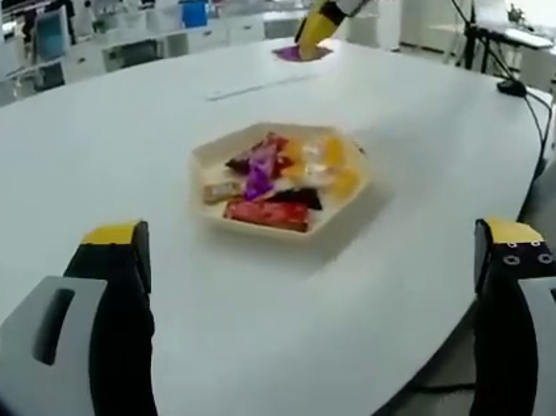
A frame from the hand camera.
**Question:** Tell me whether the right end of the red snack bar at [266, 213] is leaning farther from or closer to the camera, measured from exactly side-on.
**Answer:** closer to the camera

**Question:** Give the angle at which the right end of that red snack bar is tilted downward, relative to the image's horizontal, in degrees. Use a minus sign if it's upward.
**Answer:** 7

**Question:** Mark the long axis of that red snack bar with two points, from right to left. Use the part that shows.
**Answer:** [309, 218] and [224, 207]

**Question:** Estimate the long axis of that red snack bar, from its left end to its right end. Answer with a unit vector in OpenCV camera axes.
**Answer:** (0.97, 0.10, -0.24)

